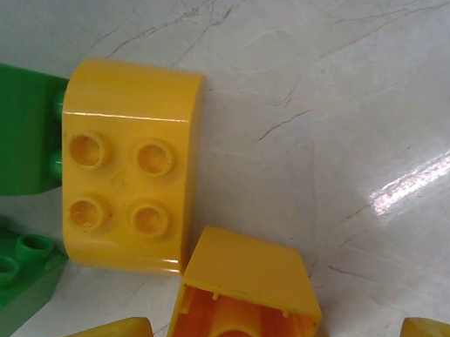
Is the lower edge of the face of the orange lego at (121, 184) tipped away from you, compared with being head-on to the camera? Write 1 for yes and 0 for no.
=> 1
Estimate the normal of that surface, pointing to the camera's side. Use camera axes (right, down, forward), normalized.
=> x=-0.05, y=0.14, z=-0.99
